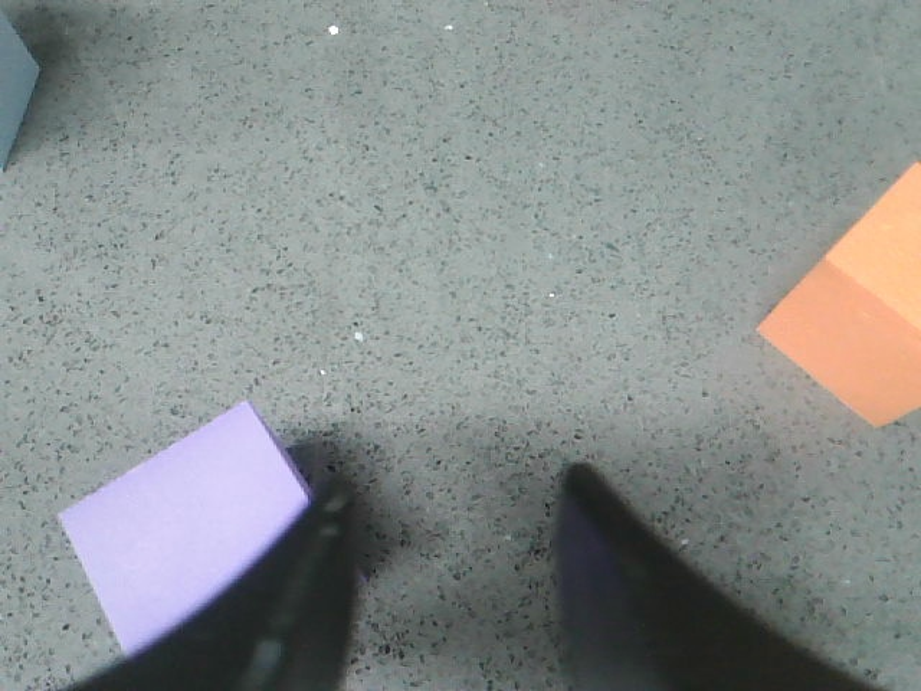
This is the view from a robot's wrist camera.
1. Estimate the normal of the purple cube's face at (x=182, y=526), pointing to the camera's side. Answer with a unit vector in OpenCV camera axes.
[0.04, -0.37, -0.93]
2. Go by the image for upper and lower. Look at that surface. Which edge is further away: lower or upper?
The upper edge.
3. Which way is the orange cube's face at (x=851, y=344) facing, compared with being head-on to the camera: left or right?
Left.
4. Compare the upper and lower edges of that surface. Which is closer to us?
The upper edge.
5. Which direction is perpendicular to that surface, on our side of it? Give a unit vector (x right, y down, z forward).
[-0.71, 0.64, -0.29]
